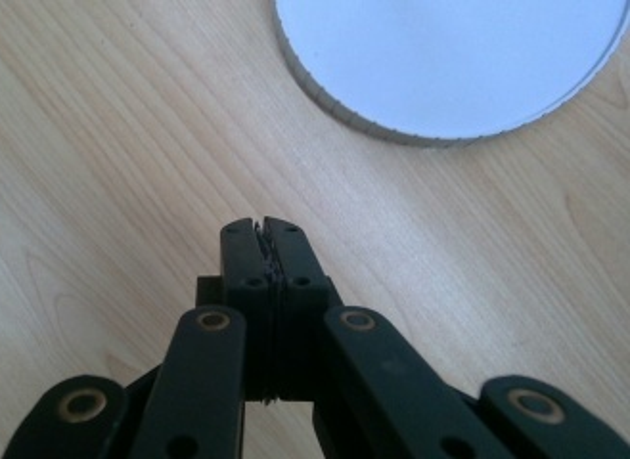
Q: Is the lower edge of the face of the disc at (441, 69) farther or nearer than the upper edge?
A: Nearer
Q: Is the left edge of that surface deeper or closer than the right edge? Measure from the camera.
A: Closer
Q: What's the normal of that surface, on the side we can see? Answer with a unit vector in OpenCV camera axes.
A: [0.17, -0.09, -0.98]
